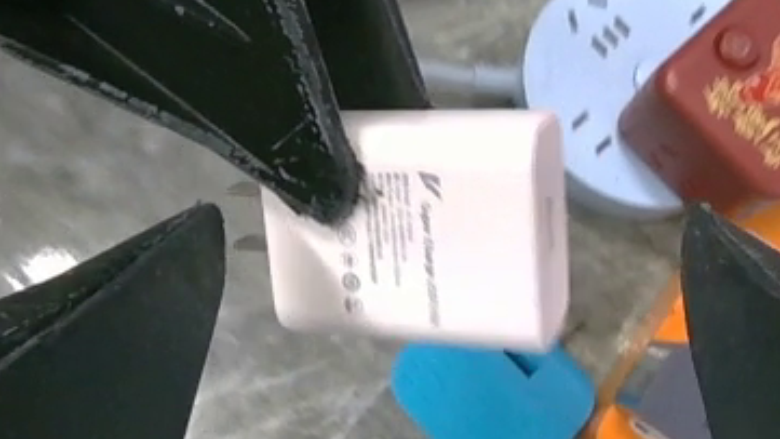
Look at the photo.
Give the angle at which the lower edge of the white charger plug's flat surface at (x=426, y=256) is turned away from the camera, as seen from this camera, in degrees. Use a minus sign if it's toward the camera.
22
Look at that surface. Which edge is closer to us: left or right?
The right edge
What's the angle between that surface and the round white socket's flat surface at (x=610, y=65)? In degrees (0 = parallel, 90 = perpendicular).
36°
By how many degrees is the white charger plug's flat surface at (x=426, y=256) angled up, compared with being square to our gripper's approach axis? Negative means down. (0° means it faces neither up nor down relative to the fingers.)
37
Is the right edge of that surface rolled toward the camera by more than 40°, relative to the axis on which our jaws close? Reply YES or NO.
NO
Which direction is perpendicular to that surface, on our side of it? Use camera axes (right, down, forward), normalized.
(-0.38, 0.31, -0.87)
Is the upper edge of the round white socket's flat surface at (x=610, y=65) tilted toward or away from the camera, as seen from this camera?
Away from the camera
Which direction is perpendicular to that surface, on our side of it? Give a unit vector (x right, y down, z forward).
(-0.04, -0.18, -0.98)
